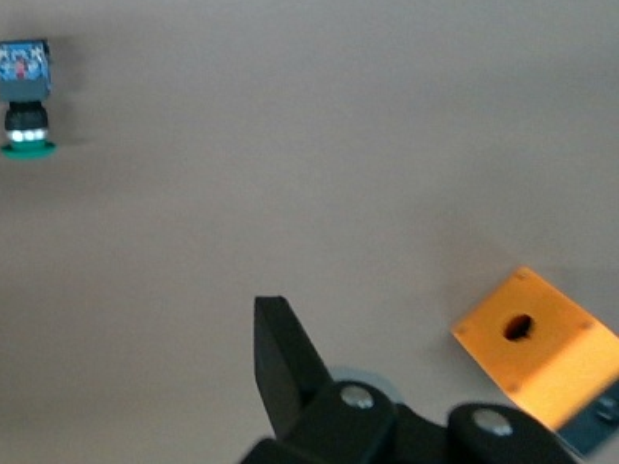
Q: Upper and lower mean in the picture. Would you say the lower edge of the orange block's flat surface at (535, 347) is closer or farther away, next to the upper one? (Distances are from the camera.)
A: closer
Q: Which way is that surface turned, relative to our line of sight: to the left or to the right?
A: to the left
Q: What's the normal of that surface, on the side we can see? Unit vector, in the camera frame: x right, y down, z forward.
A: x=-0.66, y=-0.58, z=-0.47
